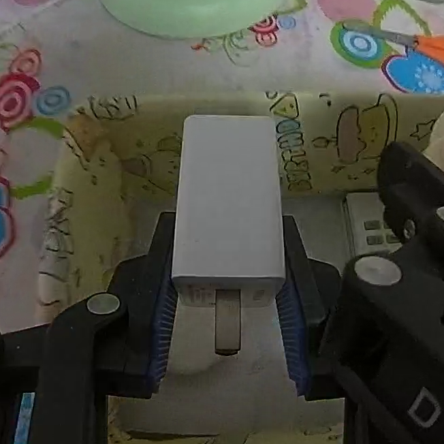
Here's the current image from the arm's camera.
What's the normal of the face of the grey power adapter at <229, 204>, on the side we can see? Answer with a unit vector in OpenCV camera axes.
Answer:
x=0.02, y=-0.41, z=-0.91
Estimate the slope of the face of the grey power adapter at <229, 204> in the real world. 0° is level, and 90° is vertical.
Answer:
5 degrees
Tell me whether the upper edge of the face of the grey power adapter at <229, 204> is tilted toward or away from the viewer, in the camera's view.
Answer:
away
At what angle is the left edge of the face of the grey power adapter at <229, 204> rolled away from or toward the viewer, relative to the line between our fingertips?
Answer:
0 degrees
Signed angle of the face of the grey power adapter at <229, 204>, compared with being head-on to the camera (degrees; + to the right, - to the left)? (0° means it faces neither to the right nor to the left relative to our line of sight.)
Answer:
2
